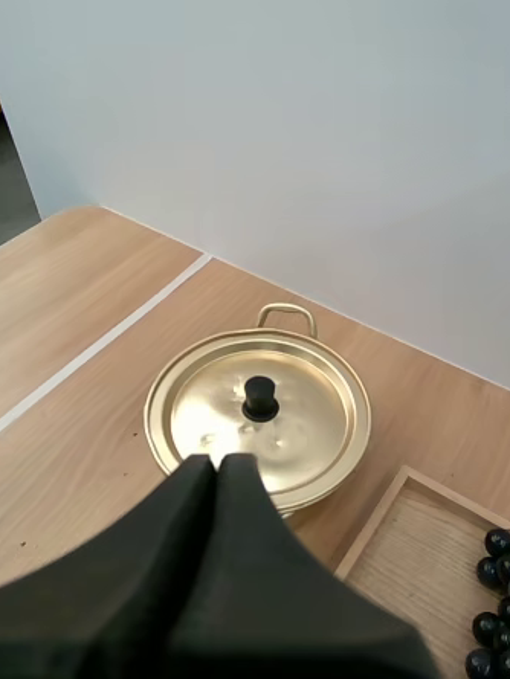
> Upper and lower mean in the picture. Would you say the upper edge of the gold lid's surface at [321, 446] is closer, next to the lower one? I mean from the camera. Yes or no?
no
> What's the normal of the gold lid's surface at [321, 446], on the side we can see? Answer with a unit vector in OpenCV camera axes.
x=-0.01, y=-0.72, z=-0.69
